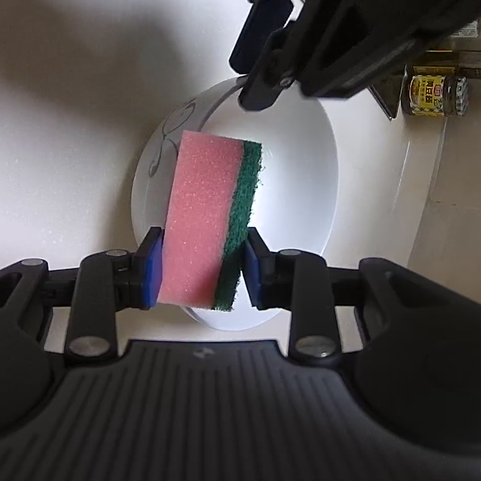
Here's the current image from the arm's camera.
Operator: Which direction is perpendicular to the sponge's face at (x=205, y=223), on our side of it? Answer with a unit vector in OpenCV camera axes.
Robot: [0.08, 0.15, -0.99]
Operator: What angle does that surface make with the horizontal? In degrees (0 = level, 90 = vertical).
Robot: 42 degrees
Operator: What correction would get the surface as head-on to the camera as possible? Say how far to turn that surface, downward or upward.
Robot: turn it up by 6 degrees
